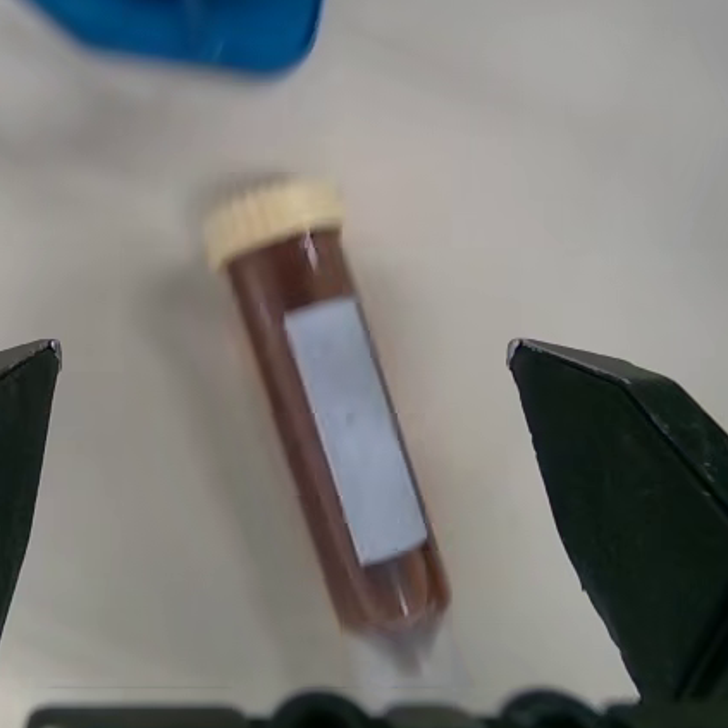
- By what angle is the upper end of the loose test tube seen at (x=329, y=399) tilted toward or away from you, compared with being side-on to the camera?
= 0 deg
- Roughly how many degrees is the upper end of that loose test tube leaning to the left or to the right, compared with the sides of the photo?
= 18 deg left
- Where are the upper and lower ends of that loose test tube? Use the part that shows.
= (x=261, y=187) and (x=401, y=629)
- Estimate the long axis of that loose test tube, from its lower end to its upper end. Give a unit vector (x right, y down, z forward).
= [-0.30, -0.95, 0.03]
